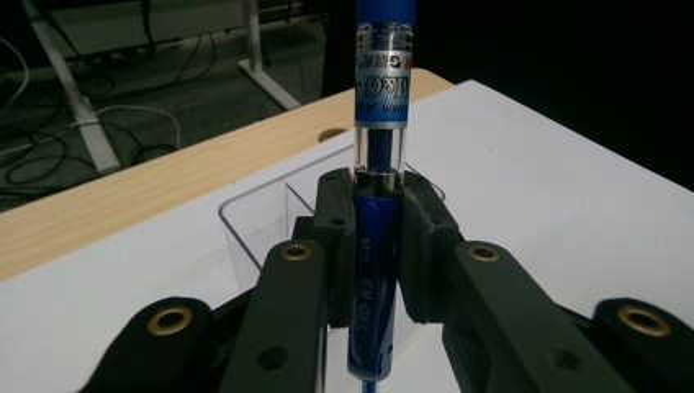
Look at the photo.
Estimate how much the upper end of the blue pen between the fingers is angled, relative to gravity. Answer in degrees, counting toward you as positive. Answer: -38
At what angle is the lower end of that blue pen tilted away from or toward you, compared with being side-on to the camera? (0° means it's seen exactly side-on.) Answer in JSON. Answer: {"direction": "away", "degrees": 10}
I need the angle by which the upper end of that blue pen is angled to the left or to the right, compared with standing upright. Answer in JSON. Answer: {"direction": "left", "degrees": 13}
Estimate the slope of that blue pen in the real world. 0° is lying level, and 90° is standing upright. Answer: 51°.
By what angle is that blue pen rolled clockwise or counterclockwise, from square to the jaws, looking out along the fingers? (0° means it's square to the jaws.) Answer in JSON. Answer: {"direction": "CW", "degrees": 2}
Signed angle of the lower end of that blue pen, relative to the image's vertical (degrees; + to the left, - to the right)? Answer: 2
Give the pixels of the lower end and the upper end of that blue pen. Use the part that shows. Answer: (370,392) and (387,0)
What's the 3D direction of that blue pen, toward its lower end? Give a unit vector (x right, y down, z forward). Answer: (-0.03, 0.99, 0.13)
